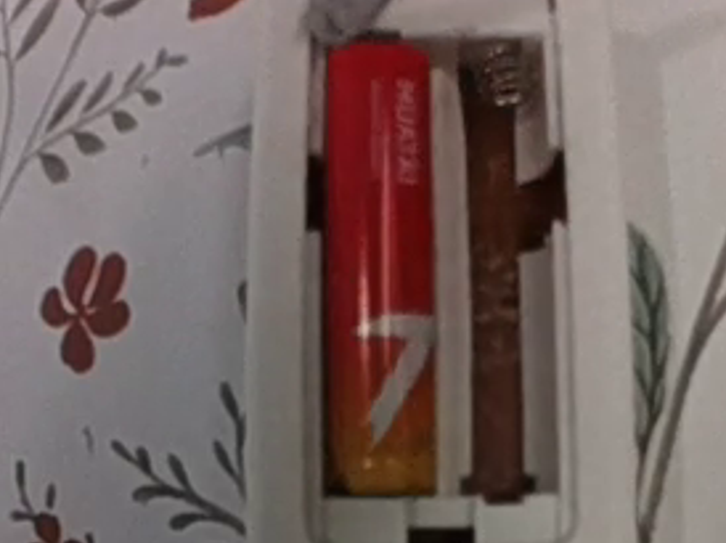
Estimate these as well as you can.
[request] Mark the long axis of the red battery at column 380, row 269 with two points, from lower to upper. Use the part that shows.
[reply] column 381, row 494 and column 381, row 43
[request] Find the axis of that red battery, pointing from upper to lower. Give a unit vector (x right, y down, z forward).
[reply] x=0.00, y=0.97, z=-0.26
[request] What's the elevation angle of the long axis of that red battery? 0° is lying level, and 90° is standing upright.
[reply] 1 degree
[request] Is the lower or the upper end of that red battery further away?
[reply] Upper
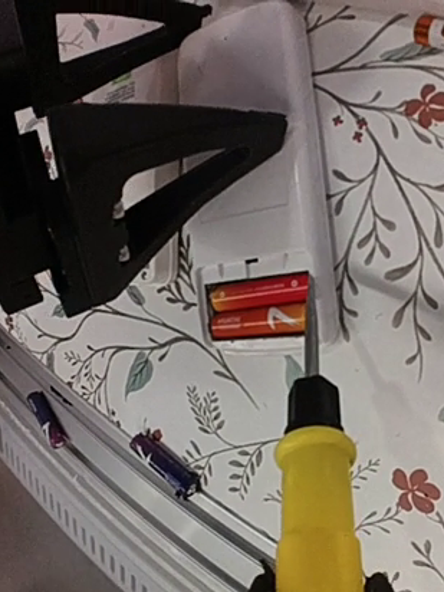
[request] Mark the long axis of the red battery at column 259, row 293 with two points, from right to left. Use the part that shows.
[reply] column 309, row 286 and column 209, row 300
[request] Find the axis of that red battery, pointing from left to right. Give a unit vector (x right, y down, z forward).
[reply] x=0.79, y=-0.12, z=-0.60
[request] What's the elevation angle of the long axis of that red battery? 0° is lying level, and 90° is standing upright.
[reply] 5 degrees
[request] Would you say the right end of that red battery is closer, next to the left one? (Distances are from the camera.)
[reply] Yes
